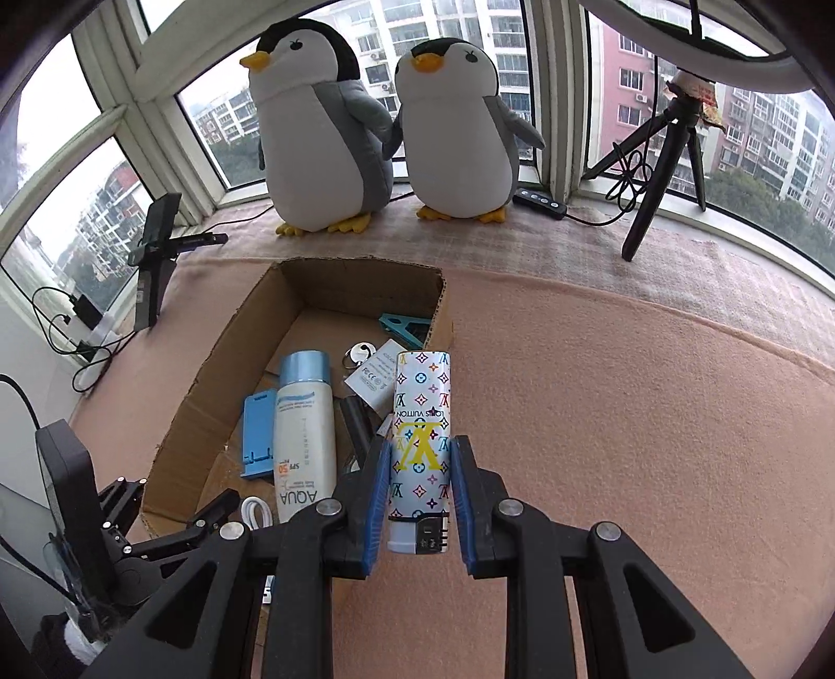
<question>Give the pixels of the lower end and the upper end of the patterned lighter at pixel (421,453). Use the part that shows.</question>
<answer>(417,554) and (425,351)</answer>
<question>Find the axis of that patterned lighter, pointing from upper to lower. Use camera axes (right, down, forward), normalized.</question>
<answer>(-0.04, 0.90, -0.43)</answer>
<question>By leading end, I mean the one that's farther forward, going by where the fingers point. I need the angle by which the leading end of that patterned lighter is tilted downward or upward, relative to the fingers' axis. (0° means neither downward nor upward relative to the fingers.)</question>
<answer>54° up</answer>
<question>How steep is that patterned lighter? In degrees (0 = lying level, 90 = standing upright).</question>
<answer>10°</answer>
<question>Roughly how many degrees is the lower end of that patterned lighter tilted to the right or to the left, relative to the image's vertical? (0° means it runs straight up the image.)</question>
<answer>2° left</answer>
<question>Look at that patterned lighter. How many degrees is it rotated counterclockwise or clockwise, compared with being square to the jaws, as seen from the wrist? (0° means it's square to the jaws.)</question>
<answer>3° CW</answer>
